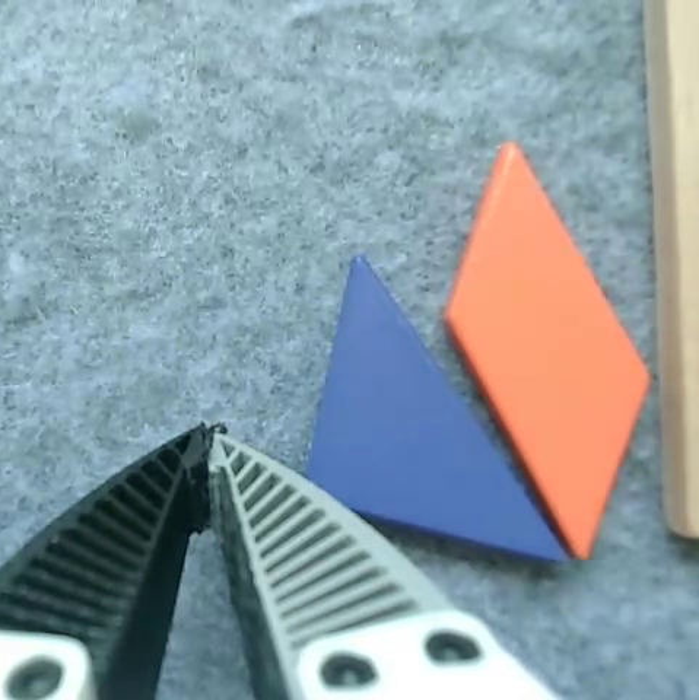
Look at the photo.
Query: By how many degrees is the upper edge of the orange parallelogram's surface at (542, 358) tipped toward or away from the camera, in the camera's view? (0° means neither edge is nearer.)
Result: away by 3°
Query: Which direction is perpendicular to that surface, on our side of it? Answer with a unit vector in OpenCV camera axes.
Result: x=0.03, y=-0.06, z=-1.00
